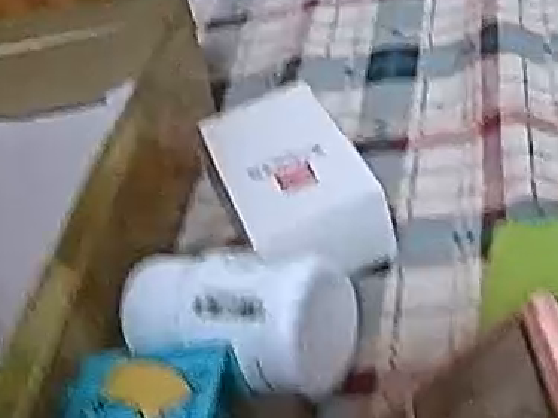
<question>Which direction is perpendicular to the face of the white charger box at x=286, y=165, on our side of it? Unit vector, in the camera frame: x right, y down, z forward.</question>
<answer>(-0.28, -0.78, -0.55)</answer>
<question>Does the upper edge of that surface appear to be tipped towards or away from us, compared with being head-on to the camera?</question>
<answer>Away from us</answer>
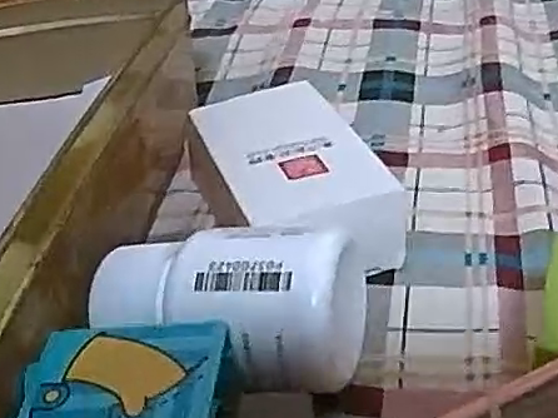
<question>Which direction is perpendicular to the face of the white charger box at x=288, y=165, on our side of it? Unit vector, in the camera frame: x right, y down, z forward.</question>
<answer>(-0.12, -0.83, -0.54)</answer>
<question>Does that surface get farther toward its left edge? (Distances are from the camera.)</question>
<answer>Yes</answer>
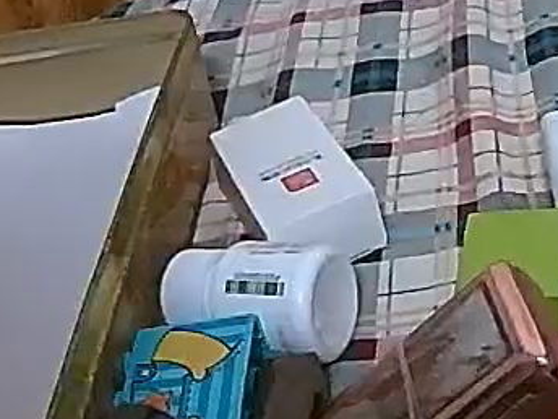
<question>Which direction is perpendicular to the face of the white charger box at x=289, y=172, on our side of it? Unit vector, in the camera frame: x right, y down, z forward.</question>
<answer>(-0.27, -0.78, -0.56)</answer>
